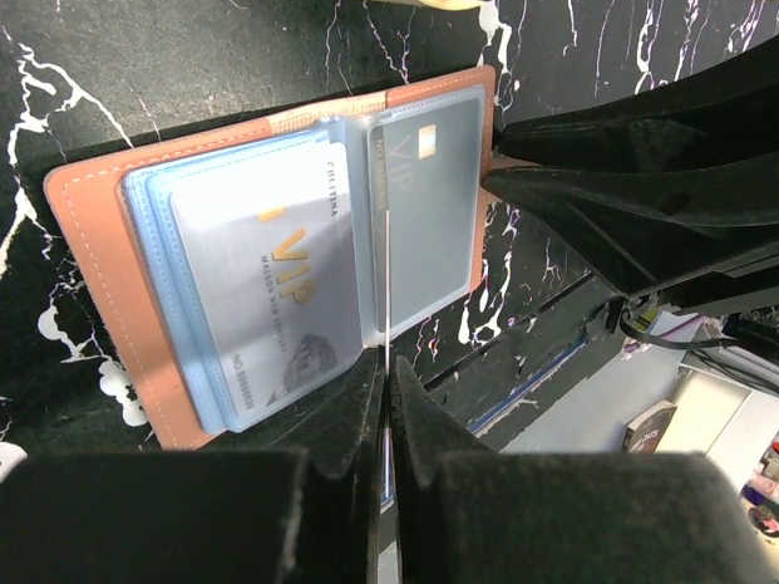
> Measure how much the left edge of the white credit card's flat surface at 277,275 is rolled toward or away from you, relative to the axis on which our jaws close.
43 degrees toward
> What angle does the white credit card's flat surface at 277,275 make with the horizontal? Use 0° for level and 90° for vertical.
2 degrees
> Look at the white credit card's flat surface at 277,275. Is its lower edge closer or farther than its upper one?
Farther
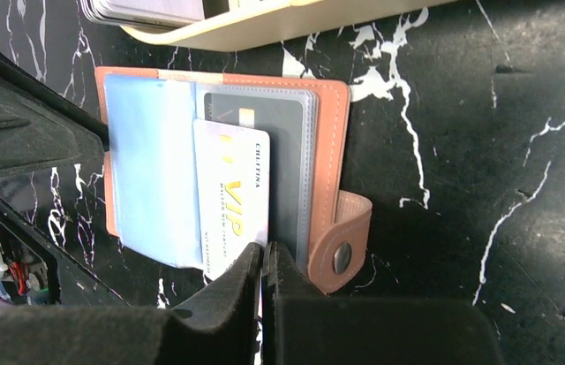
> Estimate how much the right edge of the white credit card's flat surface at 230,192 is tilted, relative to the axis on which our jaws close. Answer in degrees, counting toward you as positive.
37
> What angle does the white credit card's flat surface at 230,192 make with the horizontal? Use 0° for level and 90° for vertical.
3 degrees
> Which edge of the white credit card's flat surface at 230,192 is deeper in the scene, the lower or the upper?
Lower
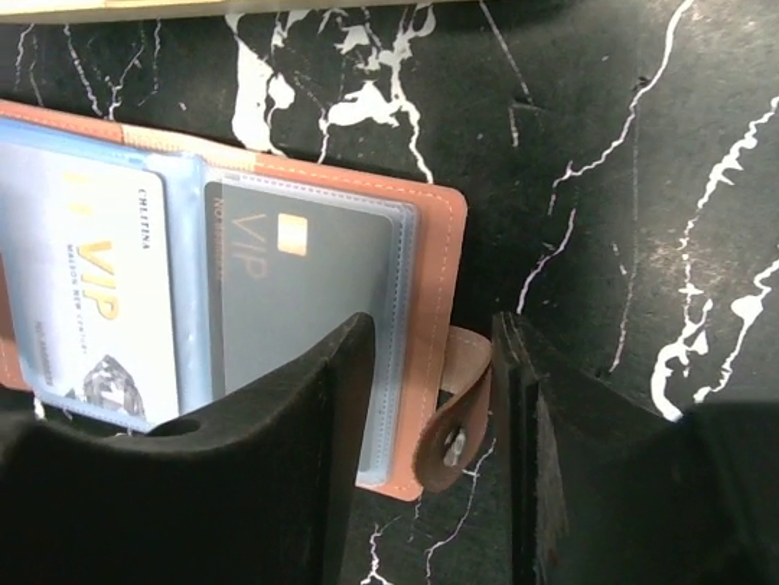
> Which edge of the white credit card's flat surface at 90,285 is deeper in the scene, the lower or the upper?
Lower
